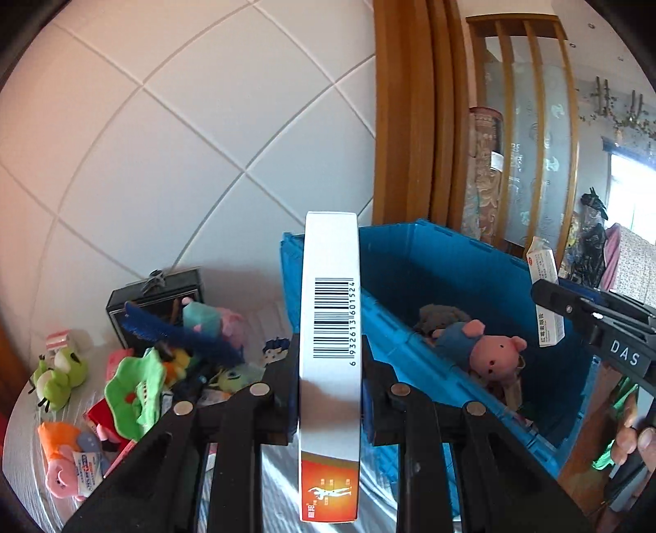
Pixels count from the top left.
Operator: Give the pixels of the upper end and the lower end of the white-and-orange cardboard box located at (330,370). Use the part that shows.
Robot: (331,212) and (328,522)
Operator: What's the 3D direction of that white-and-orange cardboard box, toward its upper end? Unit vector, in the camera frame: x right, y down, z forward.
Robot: x=0.01, y=-0.92, z=0.39
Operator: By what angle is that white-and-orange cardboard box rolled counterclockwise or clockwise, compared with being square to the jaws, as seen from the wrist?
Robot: Clockwise by 1 deg.
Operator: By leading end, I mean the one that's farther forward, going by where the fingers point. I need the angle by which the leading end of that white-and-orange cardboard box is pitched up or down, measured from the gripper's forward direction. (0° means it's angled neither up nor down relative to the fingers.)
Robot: Up by 54 deg.
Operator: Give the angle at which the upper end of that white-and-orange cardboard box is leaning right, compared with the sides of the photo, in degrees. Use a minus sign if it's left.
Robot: 0
